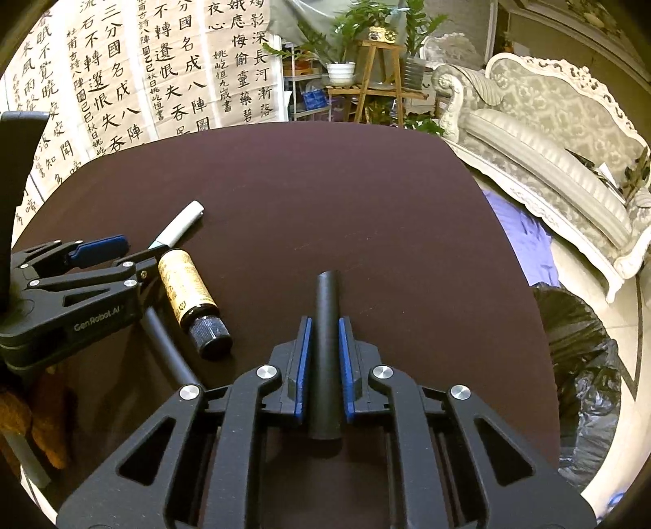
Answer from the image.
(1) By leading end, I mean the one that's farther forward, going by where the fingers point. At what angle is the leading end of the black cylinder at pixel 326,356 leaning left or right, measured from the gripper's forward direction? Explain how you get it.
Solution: Ends: upper 328,270; lower 325,440
Axis, lower to upper (right, down, forward): (0.02, -0.75, 0.66)
Fingers: (0.00, -0.26, 0.97)
Result: Right by 1°
